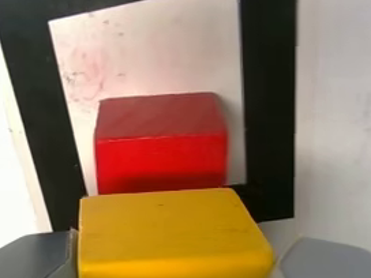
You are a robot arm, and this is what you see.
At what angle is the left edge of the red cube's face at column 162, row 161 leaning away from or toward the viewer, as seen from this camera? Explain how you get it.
Normal (right, down, forward): [0.08, 0.32, -0.94]
Result: 3° toward.
